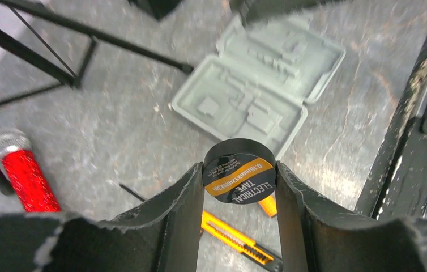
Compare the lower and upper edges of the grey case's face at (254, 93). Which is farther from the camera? Upper.
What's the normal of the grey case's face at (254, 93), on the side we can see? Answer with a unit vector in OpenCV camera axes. x=-0.16, y=-0.27, z=-0.95
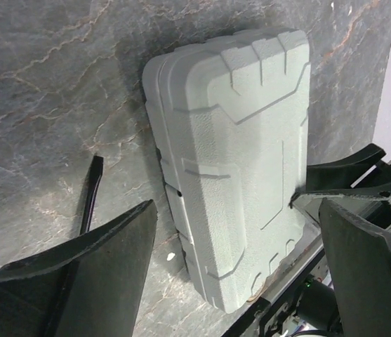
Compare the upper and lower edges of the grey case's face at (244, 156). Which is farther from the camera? Lower.
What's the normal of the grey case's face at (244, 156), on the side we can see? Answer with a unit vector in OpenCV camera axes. x=0.65, y=0.30, z=-0.70
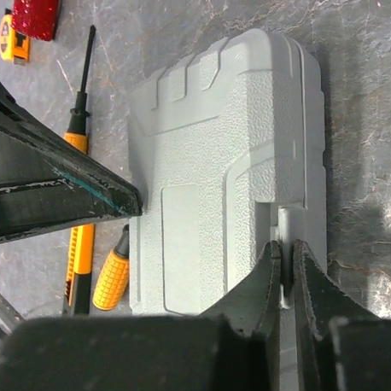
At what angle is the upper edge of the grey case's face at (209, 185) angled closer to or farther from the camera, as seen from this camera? Farther by 5°.
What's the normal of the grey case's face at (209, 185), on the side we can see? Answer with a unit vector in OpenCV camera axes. x=-0.80, y=-0.03, z=-0.59
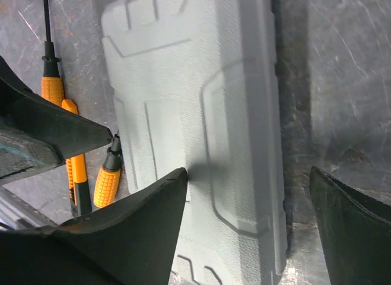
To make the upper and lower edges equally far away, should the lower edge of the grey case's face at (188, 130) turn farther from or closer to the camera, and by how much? Turn it closer to the camera by 13°.
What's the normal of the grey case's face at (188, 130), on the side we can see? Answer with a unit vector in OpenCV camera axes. x=-0.69, y=0.19, z=-0.70
